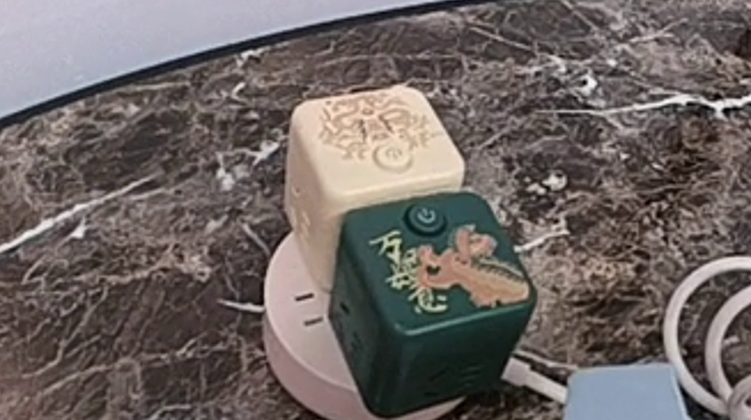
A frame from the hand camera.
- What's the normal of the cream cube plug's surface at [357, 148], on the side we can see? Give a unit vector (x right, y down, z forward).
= [0.11, -0.69, -0.72]
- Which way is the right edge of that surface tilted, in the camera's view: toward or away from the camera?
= away
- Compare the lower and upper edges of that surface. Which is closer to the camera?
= lower
